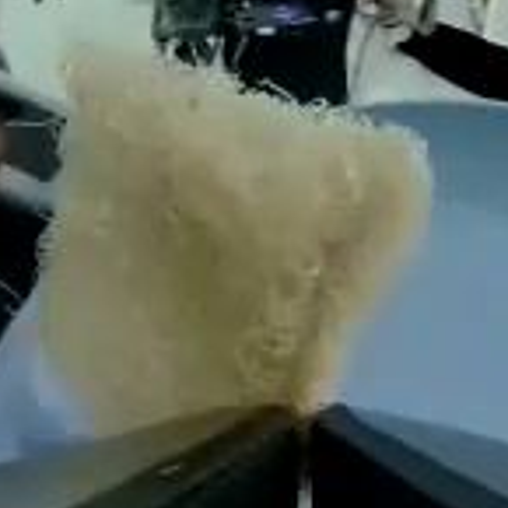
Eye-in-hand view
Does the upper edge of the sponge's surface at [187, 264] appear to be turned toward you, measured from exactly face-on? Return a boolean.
True
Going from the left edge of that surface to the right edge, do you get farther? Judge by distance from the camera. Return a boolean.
False
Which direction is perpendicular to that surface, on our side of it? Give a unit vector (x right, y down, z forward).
x=-0.43, y=0.37, z=-0.82
